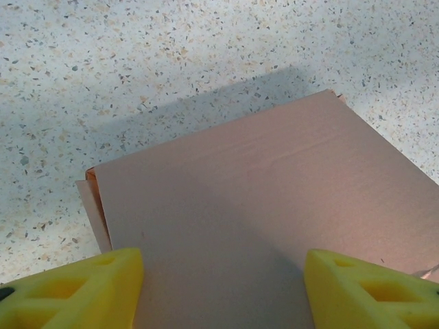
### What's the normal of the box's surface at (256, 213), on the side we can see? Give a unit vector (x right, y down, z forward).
x=0.02, y=-0.59, z=-0.80

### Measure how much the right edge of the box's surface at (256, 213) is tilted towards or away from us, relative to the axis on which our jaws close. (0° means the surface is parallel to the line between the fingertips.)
2° away from us

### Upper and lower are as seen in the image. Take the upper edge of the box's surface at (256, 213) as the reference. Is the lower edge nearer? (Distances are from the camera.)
yes

